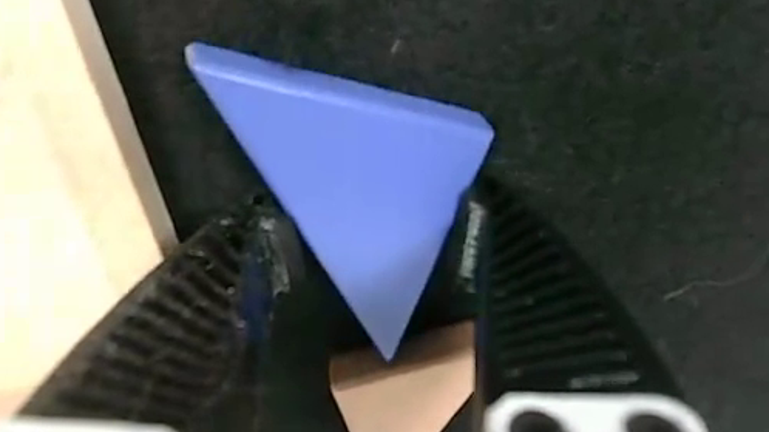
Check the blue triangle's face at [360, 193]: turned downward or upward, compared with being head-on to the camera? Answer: downward
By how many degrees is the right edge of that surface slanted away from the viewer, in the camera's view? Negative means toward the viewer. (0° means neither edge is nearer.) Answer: 6
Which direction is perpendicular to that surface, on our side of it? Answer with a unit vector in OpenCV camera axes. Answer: [0.11, 0.53, -0.84]
